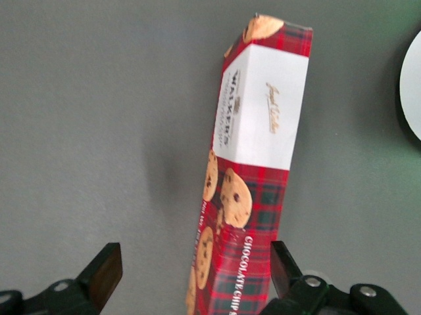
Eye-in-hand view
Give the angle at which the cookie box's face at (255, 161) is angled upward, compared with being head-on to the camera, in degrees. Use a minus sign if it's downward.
-5
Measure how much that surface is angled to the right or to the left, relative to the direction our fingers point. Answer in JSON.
{"direction": "right", "degrees": 5}
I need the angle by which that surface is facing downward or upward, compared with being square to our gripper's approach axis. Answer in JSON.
{"direction": "up", "degrees": 5}
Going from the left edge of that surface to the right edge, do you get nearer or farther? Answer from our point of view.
farther
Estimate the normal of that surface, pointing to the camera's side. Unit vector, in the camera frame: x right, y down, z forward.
x=0.08, y=0.07, z=-0.99
